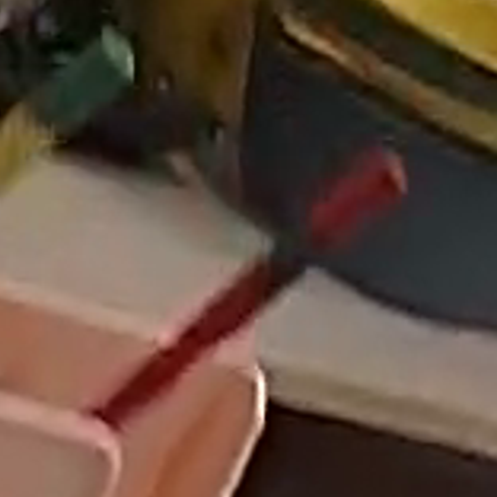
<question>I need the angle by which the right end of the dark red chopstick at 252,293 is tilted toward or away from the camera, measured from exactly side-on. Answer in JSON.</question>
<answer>{"direction": "toward", "degrees": 5}</answer>
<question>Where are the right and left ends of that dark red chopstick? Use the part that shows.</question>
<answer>404,162 and 98,424</answer>
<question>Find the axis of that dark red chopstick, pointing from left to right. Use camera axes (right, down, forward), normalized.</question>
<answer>x=0.76, y=-0.64, z=-0.08</answer>
